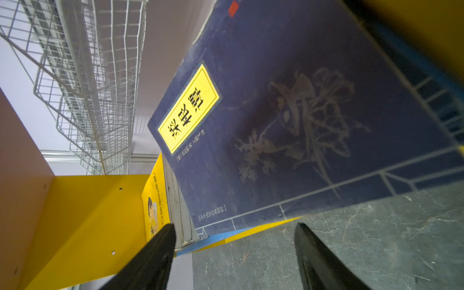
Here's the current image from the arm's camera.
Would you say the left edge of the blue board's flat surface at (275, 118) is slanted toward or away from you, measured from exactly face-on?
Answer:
away
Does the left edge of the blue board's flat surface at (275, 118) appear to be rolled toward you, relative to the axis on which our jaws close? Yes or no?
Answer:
no
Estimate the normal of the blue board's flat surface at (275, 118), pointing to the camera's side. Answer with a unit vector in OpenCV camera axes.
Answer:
(-0.68, 0.17, -0.72)
